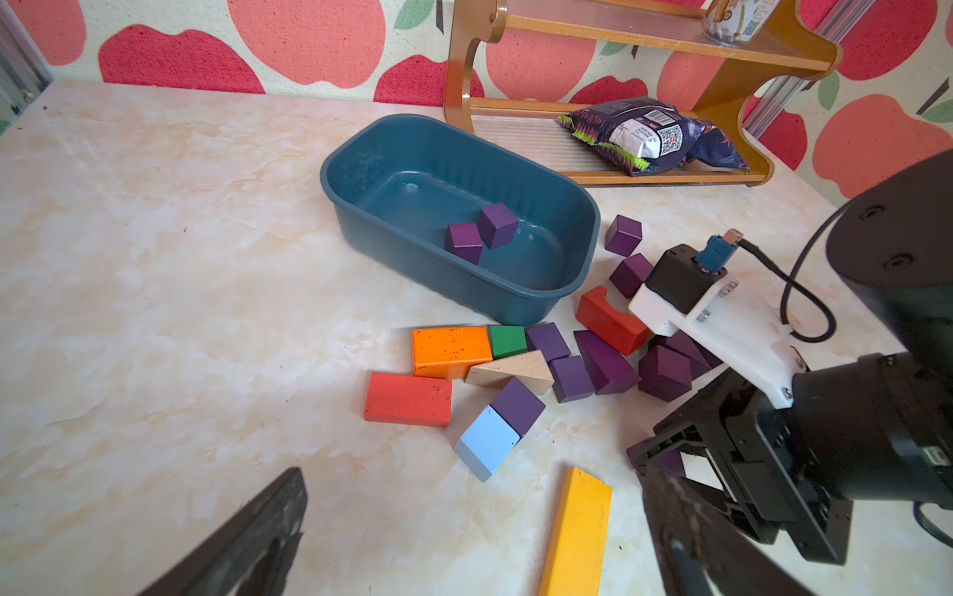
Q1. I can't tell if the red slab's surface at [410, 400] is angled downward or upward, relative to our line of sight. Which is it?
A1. Upward

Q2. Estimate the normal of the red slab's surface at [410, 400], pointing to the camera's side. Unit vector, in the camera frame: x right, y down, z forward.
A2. [0.19, -0.54, -0.82]

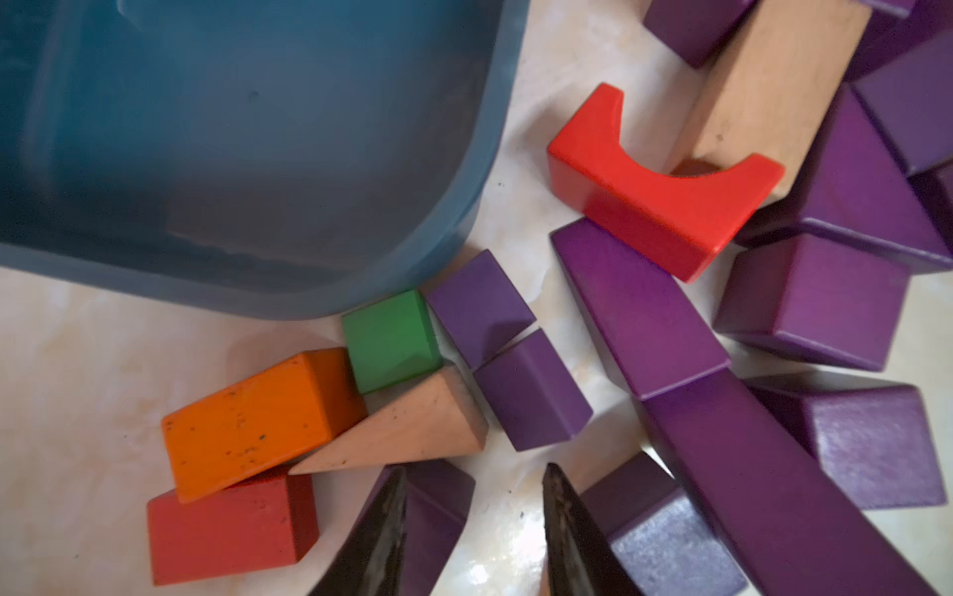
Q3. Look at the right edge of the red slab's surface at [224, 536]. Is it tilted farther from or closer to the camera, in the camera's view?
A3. Closer to the camera

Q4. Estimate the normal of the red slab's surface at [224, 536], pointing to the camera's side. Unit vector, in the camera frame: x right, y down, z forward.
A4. [-0.10, -0.02, -0.99]

